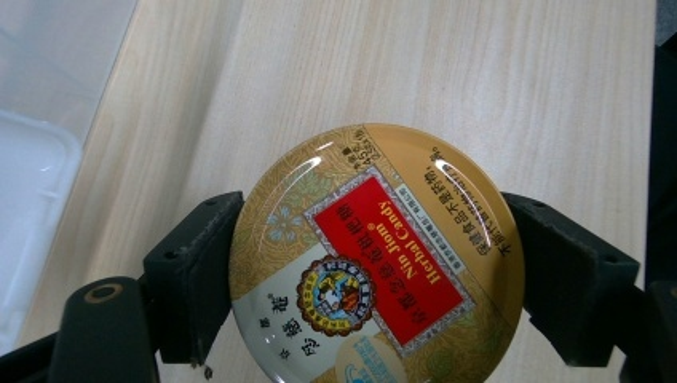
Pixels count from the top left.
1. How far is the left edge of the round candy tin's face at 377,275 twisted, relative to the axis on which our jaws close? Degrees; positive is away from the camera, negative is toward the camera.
2
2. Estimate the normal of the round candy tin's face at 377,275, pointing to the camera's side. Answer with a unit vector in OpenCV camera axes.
[-0.03, -0.09, -1.00]
